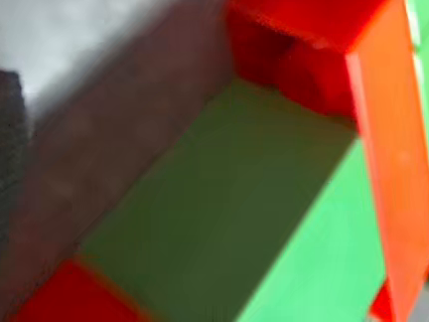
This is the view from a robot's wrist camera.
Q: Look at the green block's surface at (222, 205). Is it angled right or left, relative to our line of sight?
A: left
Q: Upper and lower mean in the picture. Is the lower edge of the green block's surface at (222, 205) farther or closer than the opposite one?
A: closer
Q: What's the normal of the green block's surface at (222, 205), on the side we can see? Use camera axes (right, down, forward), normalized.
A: (-0.27, -0.68, -0.68)
